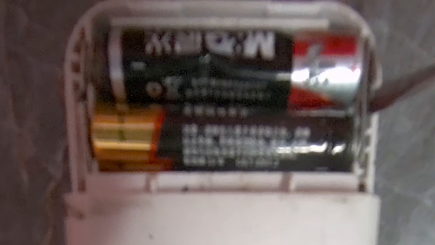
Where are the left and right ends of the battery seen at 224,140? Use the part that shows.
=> 91,138 and 356,143
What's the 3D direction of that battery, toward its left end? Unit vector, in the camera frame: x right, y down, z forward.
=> (-1.00, -0.02, -0.02)
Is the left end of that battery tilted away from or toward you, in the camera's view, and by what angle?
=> toward by 2 degrees
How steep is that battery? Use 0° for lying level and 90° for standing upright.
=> 2 degrees
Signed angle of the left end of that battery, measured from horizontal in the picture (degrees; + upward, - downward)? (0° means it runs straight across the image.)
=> 1
